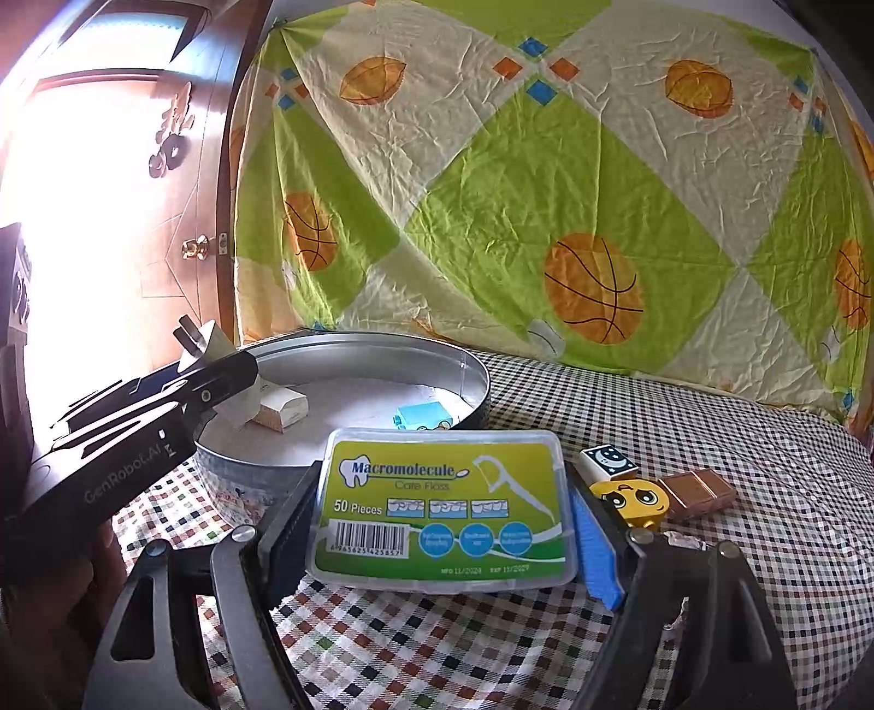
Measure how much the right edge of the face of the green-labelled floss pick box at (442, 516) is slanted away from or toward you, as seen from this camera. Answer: Away by 1 degree
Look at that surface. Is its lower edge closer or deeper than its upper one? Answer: Closer
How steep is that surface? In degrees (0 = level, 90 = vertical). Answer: 30 degrees
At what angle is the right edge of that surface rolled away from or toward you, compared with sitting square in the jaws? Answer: 0 degrees
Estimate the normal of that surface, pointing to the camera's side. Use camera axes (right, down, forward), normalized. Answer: (0.00, -0.67, -0.74)
